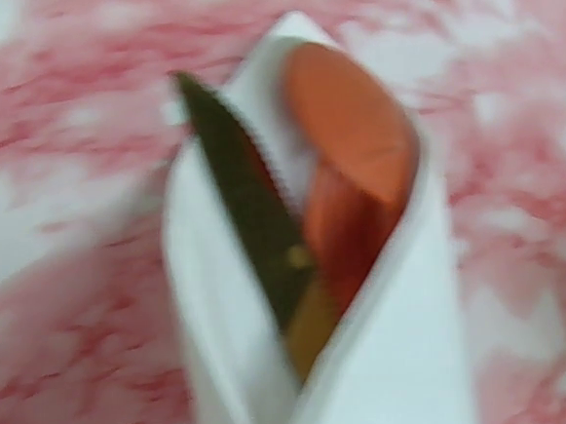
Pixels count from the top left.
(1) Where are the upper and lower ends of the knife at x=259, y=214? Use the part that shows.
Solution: x=190, y=66 and x=333, y=367
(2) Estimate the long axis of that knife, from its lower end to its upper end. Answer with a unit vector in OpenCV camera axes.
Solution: x=-0.43, y=-0.90, z=-0.01
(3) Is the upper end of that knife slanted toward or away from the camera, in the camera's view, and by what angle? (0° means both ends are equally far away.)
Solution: 0°
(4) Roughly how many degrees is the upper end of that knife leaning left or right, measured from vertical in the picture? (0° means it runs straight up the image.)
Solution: Left by 25°
